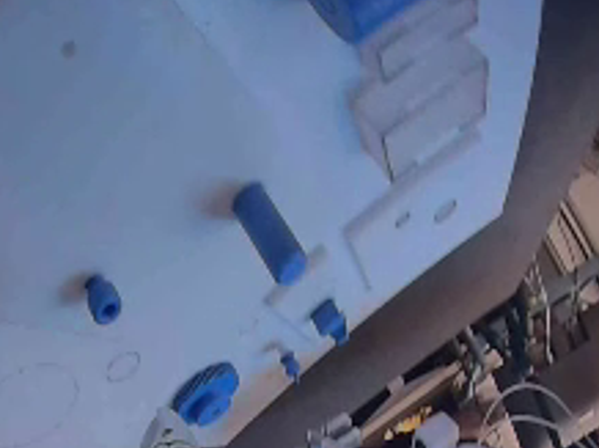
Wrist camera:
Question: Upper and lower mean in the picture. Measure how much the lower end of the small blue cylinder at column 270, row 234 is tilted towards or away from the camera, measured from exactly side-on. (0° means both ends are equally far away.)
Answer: 35° towards.

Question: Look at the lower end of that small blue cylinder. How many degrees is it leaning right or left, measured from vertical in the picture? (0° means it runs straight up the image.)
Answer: 31° right.

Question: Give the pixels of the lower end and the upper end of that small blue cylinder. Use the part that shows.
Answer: column 296, row 279 and column 242, row 189

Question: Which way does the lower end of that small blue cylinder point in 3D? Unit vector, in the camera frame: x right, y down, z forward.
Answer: x=0.50, y=0.67, z=-0.55

